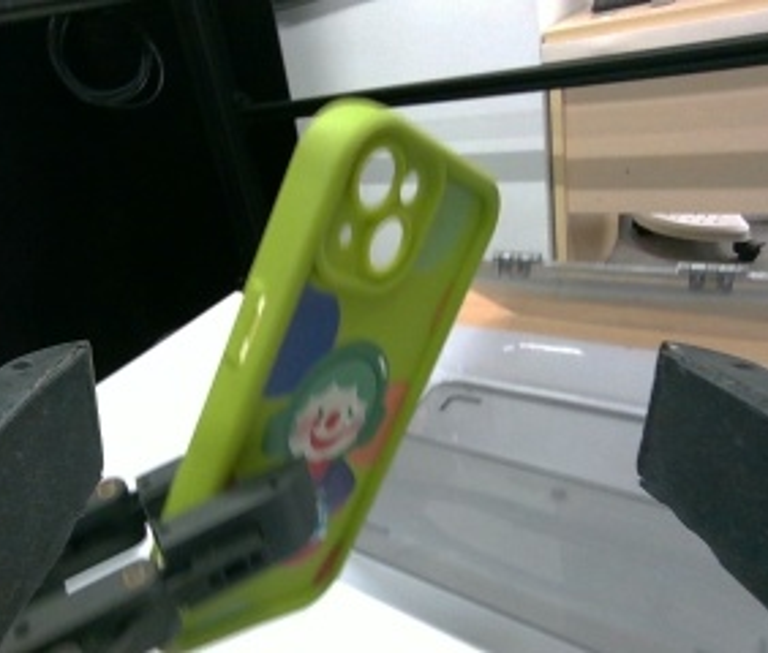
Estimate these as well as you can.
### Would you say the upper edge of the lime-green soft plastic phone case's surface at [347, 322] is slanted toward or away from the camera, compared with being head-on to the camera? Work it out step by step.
Normal (right, down, forward): x=0.72, y=0.42, z=-0.56
Result: Toward.

